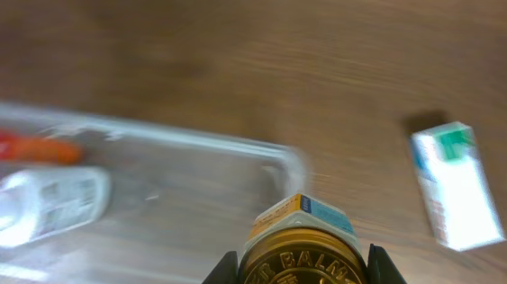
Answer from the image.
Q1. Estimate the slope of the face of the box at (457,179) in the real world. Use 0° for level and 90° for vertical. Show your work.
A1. Normal (right, down, forward): [-0.18, -0.14, -0.97]
Up: [-0.12, -0.11, -0.99]
Result: 4 degrees

